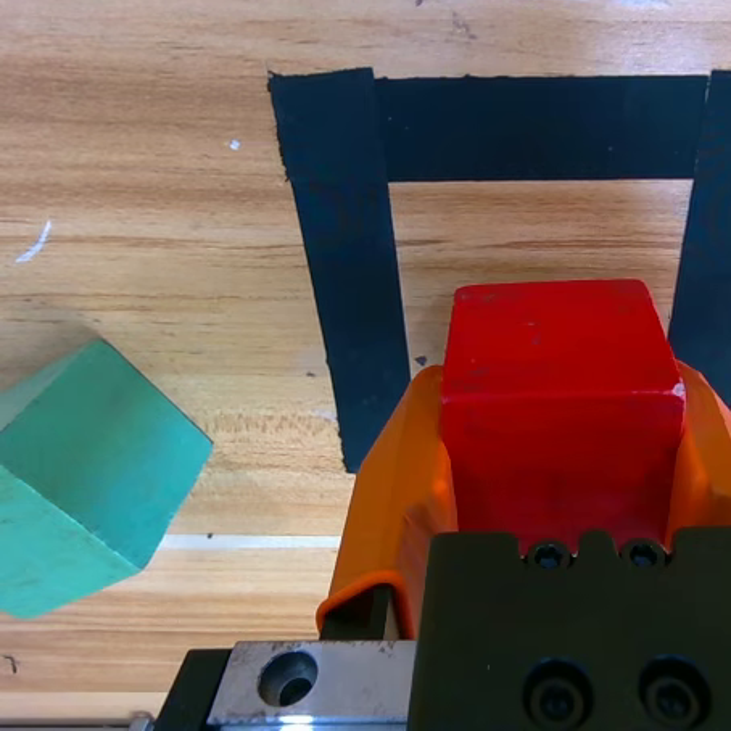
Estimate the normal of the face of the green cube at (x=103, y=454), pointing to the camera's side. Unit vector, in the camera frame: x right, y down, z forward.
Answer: (0.79, -0.39, -0.47)
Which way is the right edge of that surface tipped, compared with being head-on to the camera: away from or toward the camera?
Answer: away
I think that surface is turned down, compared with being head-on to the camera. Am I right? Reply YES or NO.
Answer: NO
